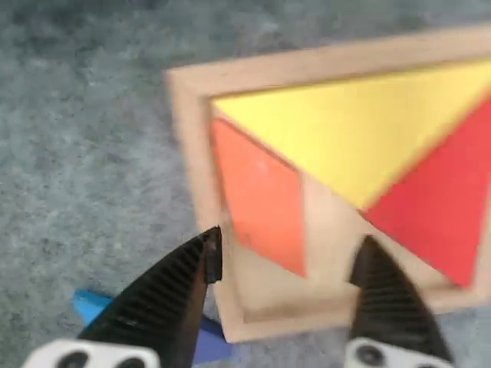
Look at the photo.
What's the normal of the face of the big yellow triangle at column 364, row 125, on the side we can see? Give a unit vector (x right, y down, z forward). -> x=0.06, y=0.40, z=-0.91
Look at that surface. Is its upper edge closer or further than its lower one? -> Closer.
